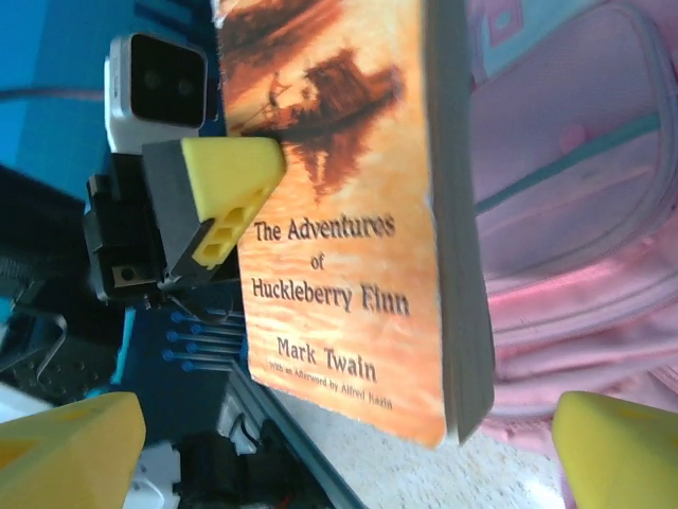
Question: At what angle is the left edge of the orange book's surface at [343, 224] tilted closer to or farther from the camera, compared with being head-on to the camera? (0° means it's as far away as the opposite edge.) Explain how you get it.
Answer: Normal (right, down, forward): [-0.70, 0.09, -0.70]
Result: 44° farther from the camera

